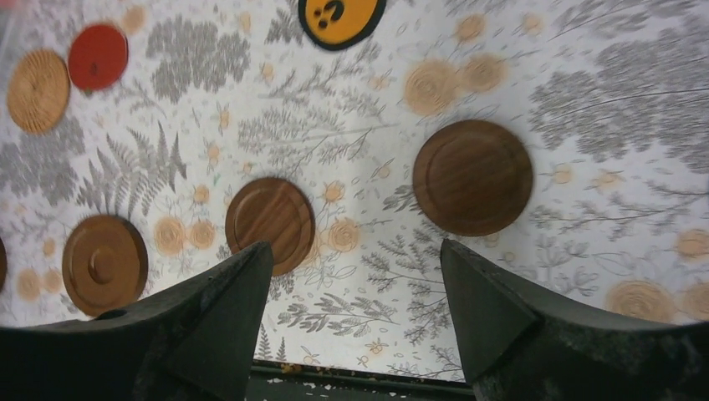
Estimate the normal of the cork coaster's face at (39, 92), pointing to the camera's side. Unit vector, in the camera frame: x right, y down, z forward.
(-0.30, -0.05, -0.95)
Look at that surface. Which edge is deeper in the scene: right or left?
left
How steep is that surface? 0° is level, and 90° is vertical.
1°
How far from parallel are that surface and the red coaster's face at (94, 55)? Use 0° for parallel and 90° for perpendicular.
1°
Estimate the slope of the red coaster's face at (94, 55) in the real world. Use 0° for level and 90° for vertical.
1°
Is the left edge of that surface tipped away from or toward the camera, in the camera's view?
away
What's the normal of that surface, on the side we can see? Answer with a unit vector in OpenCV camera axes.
(-0.28, -0.05, -0.96)
